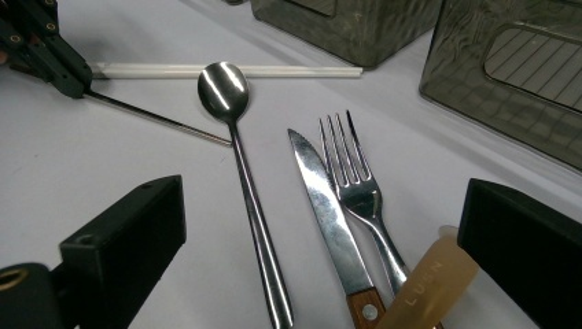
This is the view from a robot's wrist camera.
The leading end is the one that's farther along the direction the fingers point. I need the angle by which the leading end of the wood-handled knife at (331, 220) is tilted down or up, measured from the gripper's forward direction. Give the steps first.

Ends: upper (295, 127); lower (372, 327)
Axis, lower to upper (right, down, forward): x=-0.24, y=-0.73, z=0.64
Fingers: x=-0.01, y=-0.31, z=0.95
Result: up by 31°

